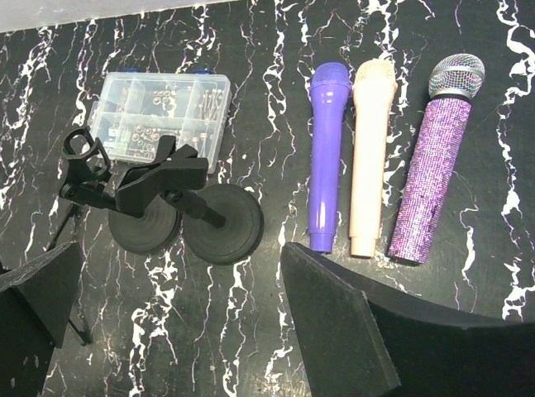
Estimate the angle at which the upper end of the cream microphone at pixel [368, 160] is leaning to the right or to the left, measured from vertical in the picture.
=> To the right by 3°
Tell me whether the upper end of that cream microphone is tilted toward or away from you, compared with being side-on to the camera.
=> Away from me
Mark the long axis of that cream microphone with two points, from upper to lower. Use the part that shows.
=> [373, 59] and [363, 256]
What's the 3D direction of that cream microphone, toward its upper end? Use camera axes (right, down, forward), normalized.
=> (0.08, -0.99, 0.14)
